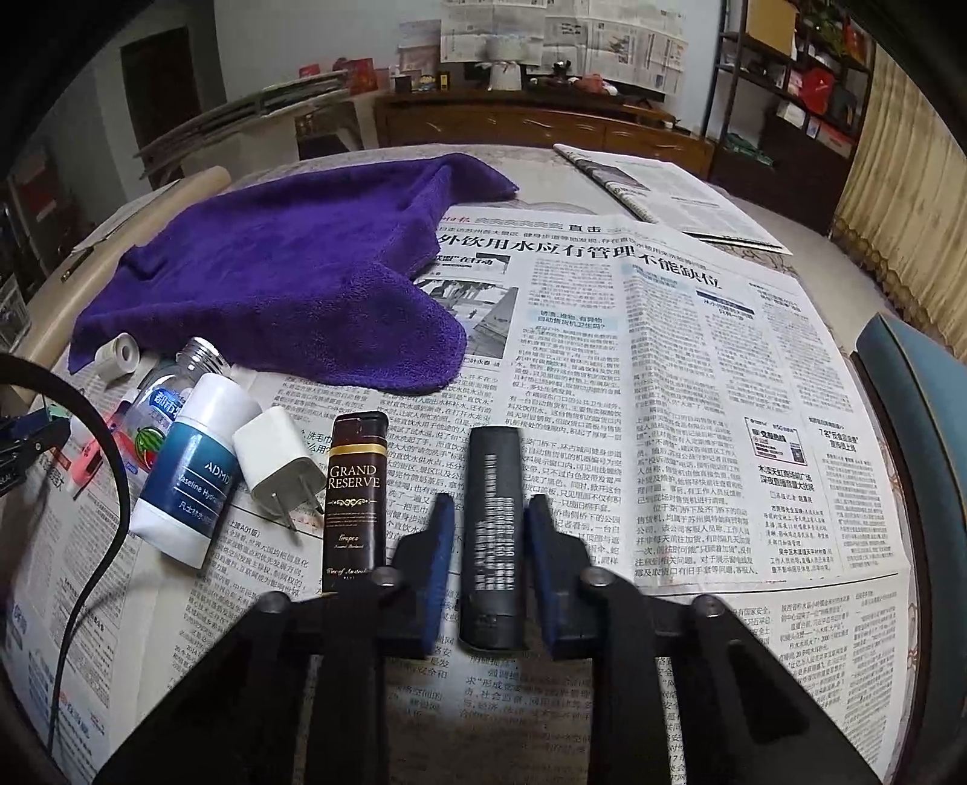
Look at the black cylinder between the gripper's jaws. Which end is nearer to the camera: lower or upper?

lower

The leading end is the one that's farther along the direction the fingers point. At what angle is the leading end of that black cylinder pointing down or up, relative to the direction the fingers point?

42 degrees up

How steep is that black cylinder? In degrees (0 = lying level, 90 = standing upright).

2 degrees

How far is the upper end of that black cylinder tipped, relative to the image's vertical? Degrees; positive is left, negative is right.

-2

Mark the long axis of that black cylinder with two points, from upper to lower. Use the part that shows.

(496, 426) and (489, 653)

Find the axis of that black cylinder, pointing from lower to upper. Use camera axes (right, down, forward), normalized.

[0.04, -0.80, 0.59]

